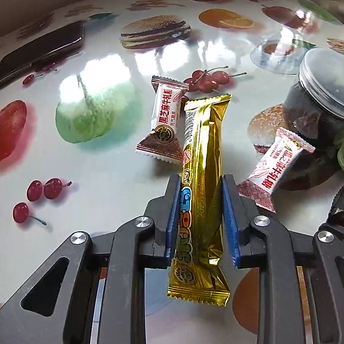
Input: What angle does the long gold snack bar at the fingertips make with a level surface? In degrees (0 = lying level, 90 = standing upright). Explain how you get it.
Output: Ends: upper (206, 93); lower (194, 305)
Axis, lower to upper (right, down, forward): x=0.10, y=-0.97, z=0.24
Up: x=-0.07, y=-0.36, z=-0.93
Result: 7°
